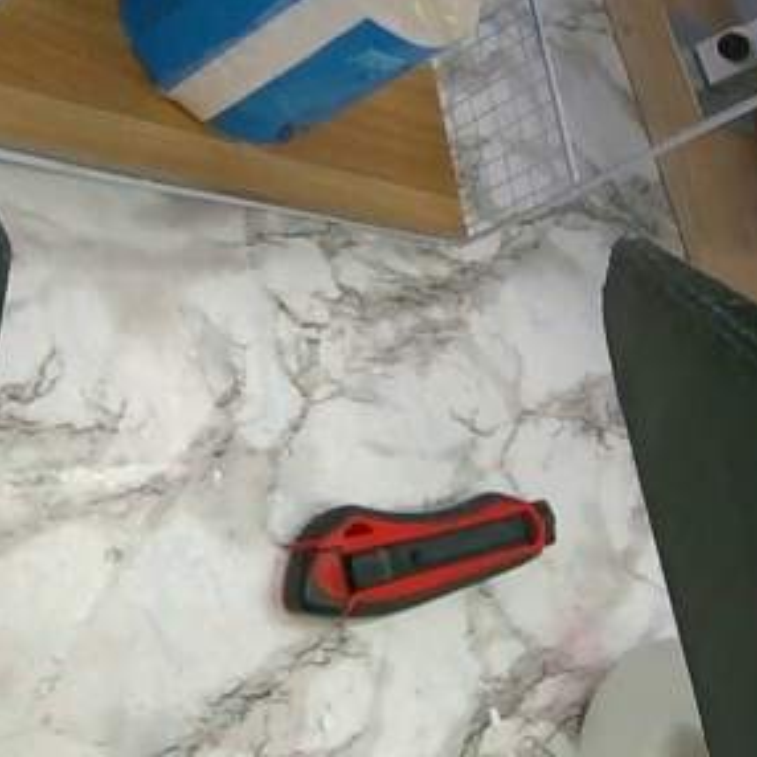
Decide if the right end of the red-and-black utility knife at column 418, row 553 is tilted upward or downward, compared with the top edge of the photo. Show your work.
Ends: right column 554, row 523; left column 281, row 583
Result: Upward
